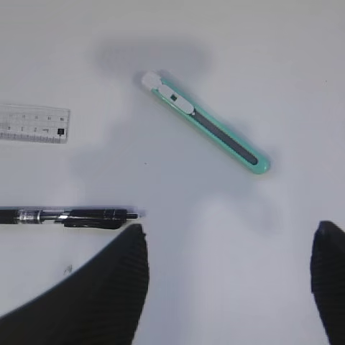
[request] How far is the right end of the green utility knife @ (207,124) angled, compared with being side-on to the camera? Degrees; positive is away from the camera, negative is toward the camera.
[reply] -7
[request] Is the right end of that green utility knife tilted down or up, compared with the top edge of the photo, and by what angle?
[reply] 38° down
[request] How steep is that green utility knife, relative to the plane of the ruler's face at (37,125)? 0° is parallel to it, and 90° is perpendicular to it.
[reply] 2°
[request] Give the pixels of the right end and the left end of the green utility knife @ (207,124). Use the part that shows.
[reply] (267,170) and (145,74)
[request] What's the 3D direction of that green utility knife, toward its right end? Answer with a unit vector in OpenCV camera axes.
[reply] (0.77, 0.62, -0.11)
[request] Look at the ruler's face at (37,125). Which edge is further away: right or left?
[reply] left
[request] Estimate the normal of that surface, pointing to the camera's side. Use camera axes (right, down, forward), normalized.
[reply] (-0.13, -0.06, -0.99)
